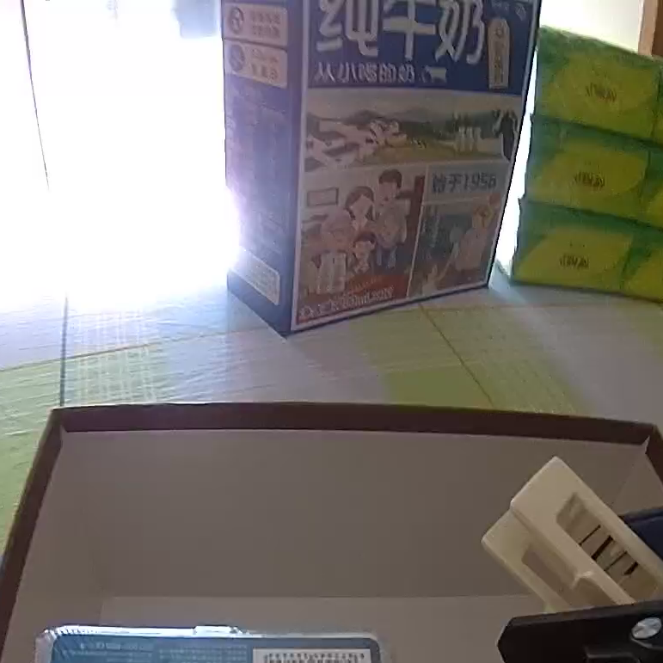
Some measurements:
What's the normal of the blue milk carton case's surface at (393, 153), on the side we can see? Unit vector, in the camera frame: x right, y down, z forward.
x=0.56, y=0.48, z=-0.67
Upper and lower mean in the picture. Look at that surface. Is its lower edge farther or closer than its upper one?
Farther.
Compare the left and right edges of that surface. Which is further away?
Right.
